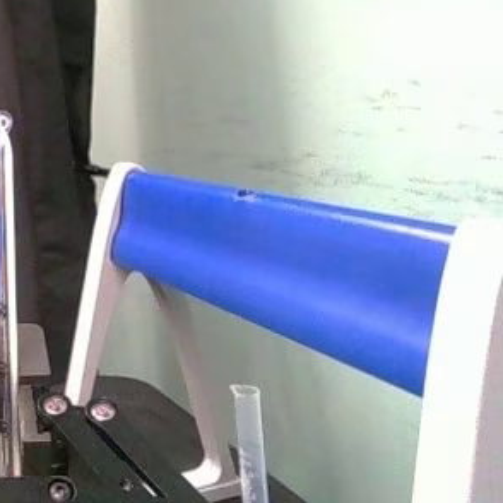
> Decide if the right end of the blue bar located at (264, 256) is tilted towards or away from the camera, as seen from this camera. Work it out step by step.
Ends: right (444, 315); left (117, 208)
Axis, left to right (right, down, forward): [0.62, 0.19, -0.76]
Result: Towards the camera
